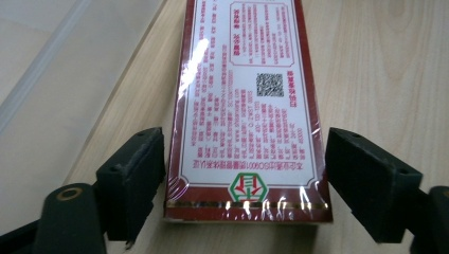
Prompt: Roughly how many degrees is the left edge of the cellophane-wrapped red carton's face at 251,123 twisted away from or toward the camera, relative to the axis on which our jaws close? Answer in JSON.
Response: {"direction": "toward", "degrees": 1}

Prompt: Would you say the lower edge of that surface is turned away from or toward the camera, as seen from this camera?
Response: Toward

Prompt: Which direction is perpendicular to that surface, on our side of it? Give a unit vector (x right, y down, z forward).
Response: x=0.02, y=-0.36, z=-0.93

